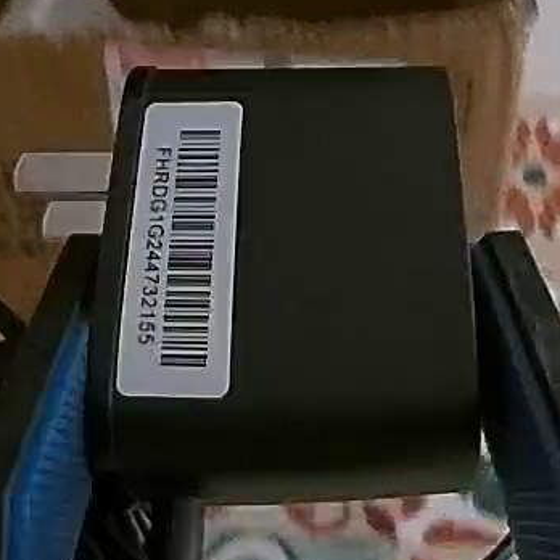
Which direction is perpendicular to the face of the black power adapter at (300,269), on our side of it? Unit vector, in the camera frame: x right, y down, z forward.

x=-0.04, y=-0.43, z=-0.90

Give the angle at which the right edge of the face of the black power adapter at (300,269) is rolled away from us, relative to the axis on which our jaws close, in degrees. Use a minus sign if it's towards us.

-2

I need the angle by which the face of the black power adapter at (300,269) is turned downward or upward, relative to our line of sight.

Up by 26 deg

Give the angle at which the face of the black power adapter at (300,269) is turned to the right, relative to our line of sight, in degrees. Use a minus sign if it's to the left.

-2

